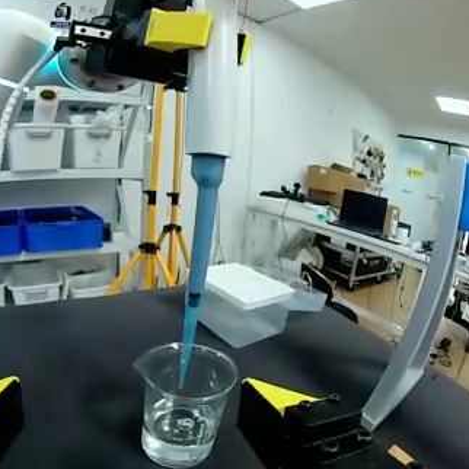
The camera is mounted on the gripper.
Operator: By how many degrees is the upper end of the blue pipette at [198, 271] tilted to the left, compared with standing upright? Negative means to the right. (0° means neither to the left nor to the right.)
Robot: -2
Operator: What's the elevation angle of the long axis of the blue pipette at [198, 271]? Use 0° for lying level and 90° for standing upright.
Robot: 86°
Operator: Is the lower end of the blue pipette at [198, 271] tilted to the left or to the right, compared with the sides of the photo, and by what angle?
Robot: 8° to the left
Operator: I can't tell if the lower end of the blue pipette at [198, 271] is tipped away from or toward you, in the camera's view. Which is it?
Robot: away from me
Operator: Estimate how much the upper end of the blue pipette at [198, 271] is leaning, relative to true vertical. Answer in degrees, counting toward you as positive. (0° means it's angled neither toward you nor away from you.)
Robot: 3
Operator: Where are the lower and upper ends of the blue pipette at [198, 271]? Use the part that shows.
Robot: [179, 386] and [210, 154]
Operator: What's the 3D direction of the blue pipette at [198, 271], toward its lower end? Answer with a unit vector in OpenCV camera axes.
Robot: (-0.15, 0.96, 0.22)
